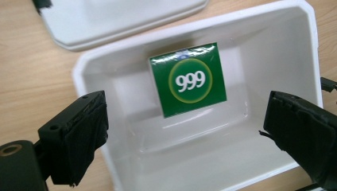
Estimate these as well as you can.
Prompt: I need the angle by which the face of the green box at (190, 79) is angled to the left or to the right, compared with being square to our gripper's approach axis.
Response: 9 degrees right

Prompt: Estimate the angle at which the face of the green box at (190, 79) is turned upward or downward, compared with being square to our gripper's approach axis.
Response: 9 degrees up

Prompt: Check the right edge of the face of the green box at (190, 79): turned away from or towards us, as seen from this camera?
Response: away

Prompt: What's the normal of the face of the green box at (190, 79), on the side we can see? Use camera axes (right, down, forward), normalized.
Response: x=0.16, y=0.15, z=-0.98

